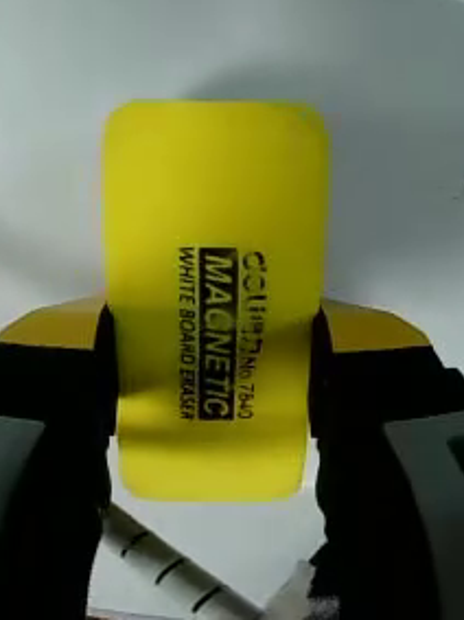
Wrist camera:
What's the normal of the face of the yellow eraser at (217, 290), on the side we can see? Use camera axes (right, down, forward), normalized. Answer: x=0.04, y=0.37, z=-0.93
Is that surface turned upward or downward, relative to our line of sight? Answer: downward
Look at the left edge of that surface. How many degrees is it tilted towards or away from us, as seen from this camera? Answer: towards us by 1 degree
